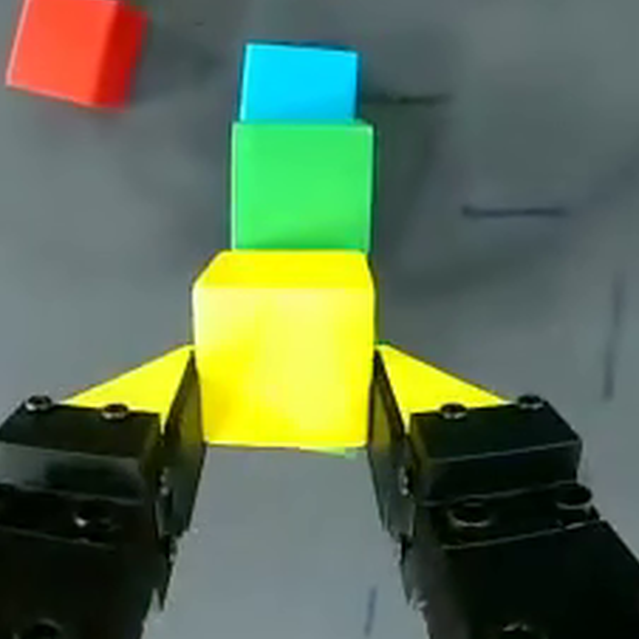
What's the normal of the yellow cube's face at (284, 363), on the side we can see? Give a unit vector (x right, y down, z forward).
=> x=-0.06, y=0.26, z=-0.96
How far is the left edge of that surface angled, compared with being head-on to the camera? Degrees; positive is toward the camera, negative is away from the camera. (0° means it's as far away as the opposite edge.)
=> -7
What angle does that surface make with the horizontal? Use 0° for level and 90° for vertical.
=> 5 degrees
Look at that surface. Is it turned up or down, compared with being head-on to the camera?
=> down
